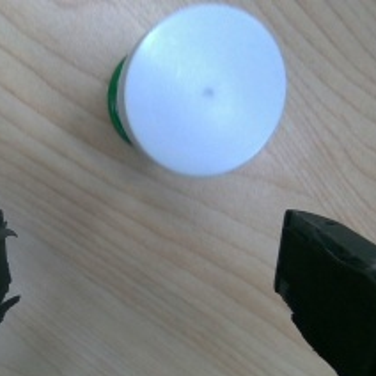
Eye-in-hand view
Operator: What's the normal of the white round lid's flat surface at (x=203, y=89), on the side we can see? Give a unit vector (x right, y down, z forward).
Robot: x=0.27, y=0.21, z=-0.94
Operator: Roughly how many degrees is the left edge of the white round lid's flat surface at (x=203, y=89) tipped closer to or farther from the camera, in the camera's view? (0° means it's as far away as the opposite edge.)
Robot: closer to the camera by 18 degrees
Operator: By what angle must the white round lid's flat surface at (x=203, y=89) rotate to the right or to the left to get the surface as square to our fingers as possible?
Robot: turn it to the left by 5 degrees
